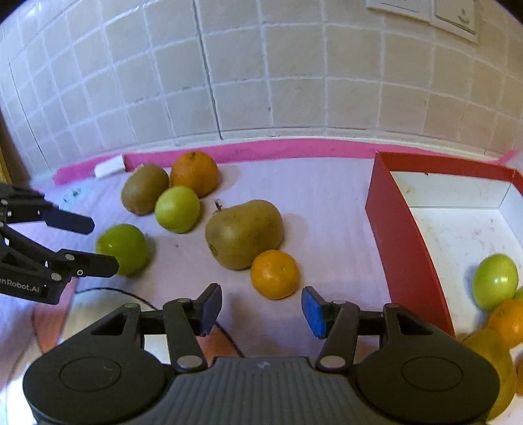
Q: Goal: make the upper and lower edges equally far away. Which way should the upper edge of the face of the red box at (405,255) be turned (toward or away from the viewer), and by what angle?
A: Turn it 6° away from the viewer
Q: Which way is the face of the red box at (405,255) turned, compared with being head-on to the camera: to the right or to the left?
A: Left
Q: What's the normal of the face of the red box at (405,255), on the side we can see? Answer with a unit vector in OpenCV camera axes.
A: (-0.99, 0.04, 0.12)
